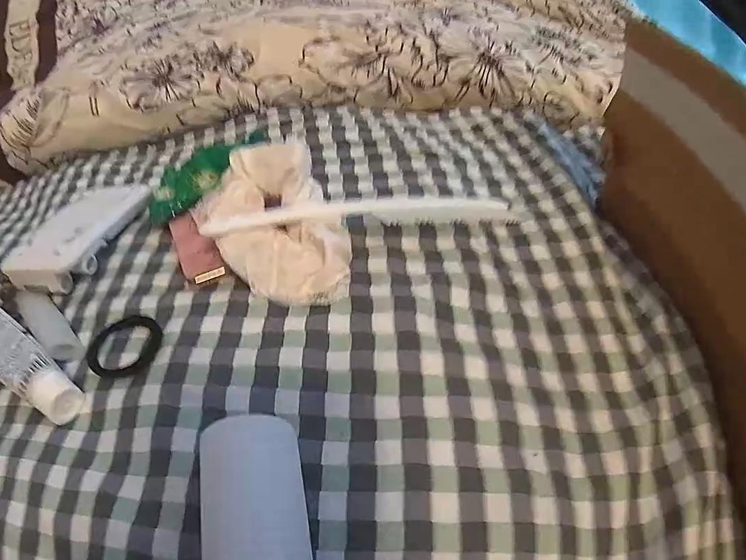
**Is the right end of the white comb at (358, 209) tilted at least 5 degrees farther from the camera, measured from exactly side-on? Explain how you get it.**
Ends: right (518, 214); left (199, 228)
Axis, left to right (right, down, forward): x=0.91, y=-0.11, z=0.39
Result: Yes.

